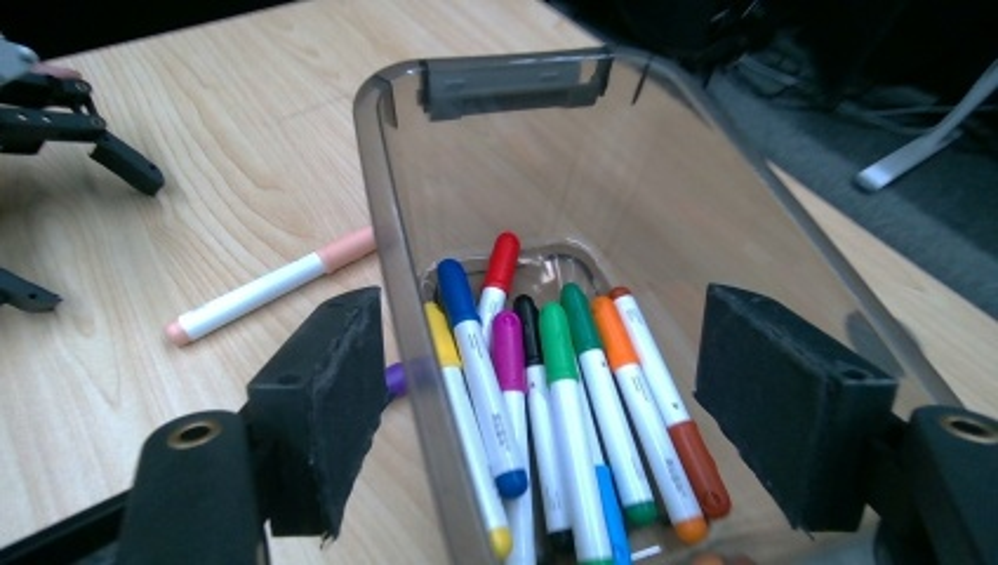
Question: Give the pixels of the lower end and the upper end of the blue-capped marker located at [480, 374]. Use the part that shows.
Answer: [516, 497] and [447, 259]

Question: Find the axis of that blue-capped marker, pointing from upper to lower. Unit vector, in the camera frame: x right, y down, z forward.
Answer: [0.27, 0.77, -0.57]

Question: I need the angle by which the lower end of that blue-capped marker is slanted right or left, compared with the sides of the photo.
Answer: Right by 16°

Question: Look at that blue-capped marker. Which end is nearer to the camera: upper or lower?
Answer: The lower end

